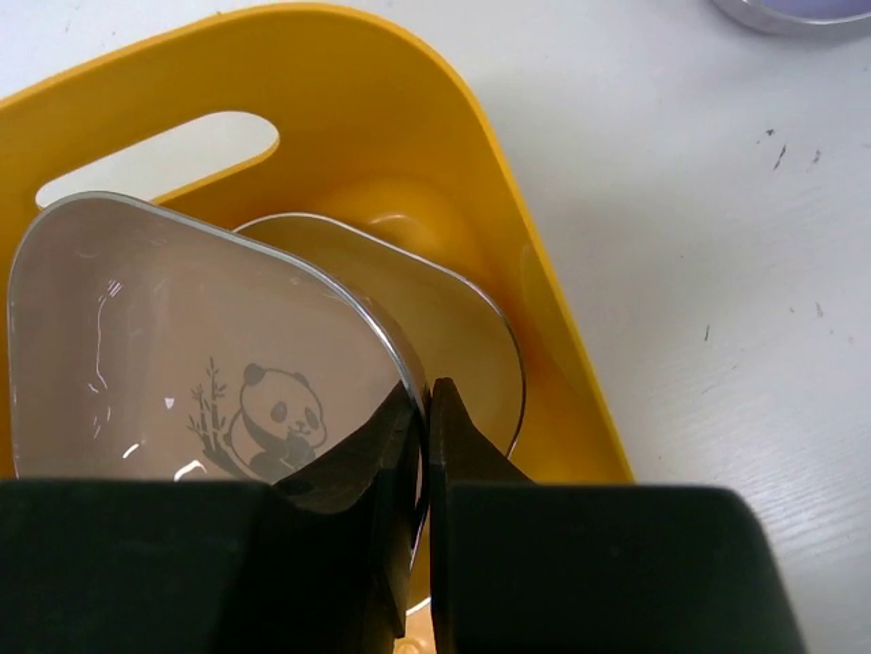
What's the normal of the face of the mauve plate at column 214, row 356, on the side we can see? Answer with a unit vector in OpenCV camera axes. [-0.24, 0.18, -0.95]
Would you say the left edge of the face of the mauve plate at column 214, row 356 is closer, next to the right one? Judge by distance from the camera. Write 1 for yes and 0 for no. 0
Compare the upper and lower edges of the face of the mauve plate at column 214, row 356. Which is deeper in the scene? lower
